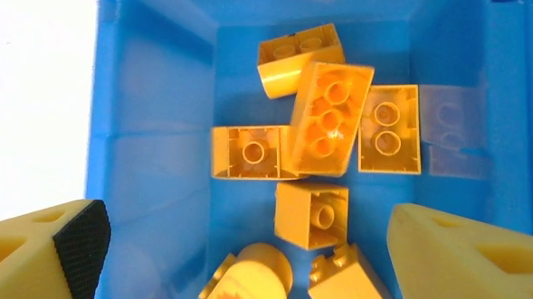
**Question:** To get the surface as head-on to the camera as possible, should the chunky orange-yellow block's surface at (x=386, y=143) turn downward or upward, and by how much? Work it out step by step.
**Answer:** Normal (right, down, forward): x=-0.31, y=0.07, z=-0.95
Result: Turn it upward by 3°

